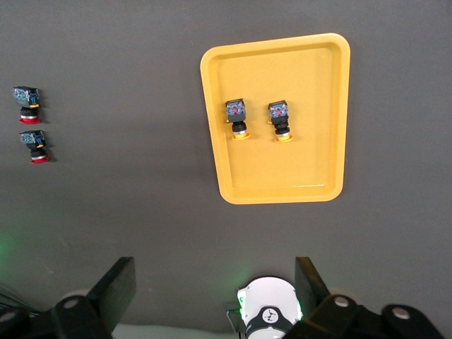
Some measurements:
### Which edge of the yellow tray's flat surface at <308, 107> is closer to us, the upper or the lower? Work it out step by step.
Normal (right, down, forward): (-0.14, 0.44, -0.89)
Result: Upper

